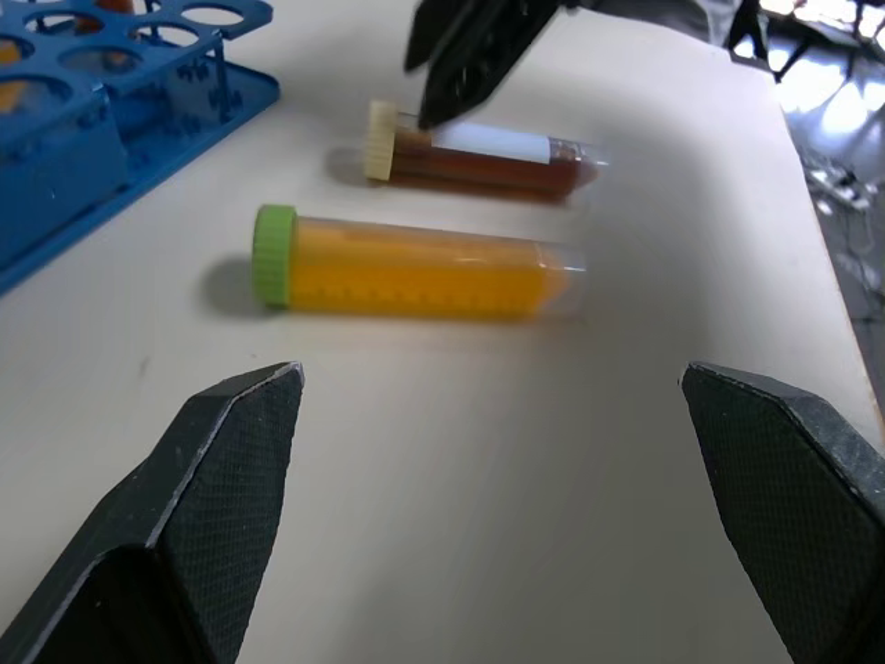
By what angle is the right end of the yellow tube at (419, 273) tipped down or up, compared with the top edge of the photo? 4° down
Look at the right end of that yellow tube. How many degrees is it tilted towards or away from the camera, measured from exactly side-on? 9° away
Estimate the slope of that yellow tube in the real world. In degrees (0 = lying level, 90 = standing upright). 1°
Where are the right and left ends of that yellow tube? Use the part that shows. (581, 284) and (253, 263)
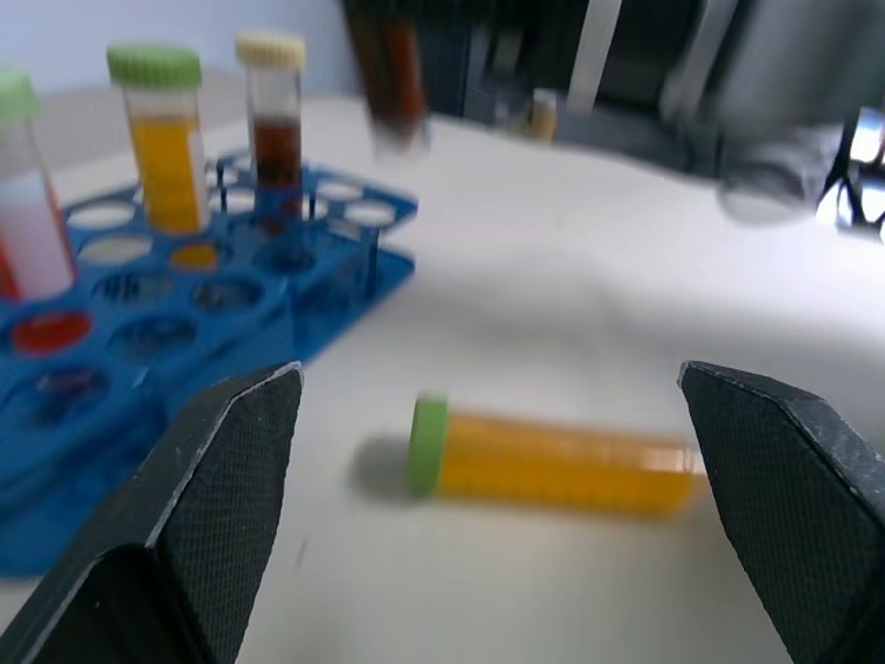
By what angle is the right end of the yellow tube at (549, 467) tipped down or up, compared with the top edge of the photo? 6° down
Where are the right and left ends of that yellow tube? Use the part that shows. (702, 482) and (409, 452)
